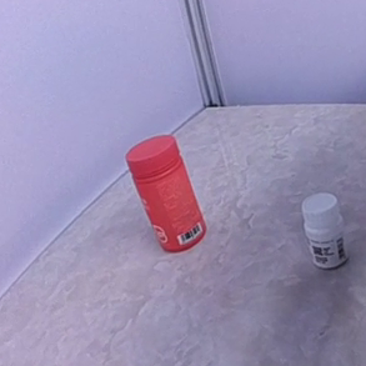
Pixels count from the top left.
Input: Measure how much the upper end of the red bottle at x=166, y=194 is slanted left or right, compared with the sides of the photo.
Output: 19° left
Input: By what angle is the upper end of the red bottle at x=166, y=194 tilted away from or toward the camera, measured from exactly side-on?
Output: 24° toward the camera
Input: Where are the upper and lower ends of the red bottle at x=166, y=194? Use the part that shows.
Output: x=148, y=139 and x=187, y=249
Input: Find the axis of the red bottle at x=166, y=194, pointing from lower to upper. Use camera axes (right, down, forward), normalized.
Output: [-0.30, -0.87, -0.39]
